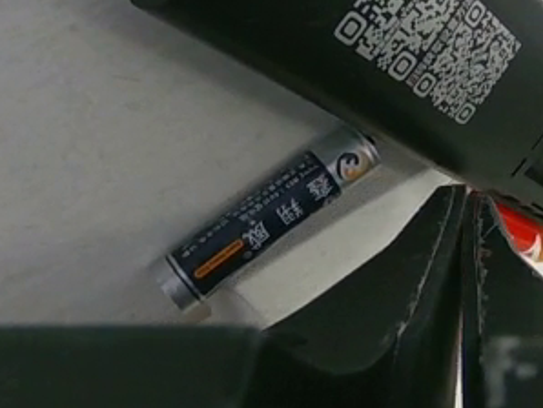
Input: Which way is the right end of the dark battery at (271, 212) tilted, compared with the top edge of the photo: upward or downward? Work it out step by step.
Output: Ends: right (368, 138); left (165, 292)
Result: up
